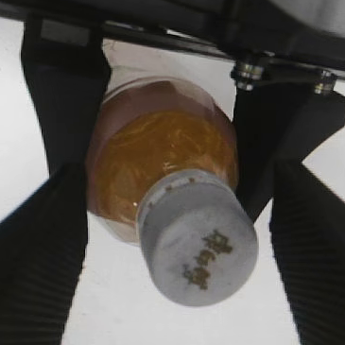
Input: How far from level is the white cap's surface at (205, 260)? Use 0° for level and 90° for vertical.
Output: 2 degrees
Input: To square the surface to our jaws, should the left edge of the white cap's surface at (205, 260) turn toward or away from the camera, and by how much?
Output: turn it 12 degrees away from the camera
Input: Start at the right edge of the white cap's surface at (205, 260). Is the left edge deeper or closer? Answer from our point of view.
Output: closer
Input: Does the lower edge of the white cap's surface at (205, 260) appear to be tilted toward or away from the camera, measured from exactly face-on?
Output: away
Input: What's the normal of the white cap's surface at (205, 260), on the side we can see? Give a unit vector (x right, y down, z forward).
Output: [0.21, 0.36, -0.91]
